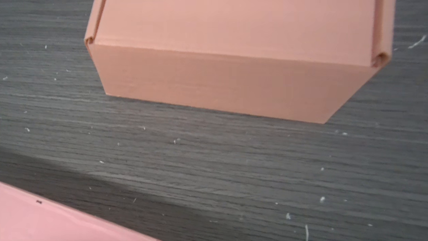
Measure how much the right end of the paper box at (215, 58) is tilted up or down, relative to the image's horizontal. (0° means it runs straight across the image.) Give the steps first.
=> Ends: right (384, 70); left (85, 47)
Result: down by 4°
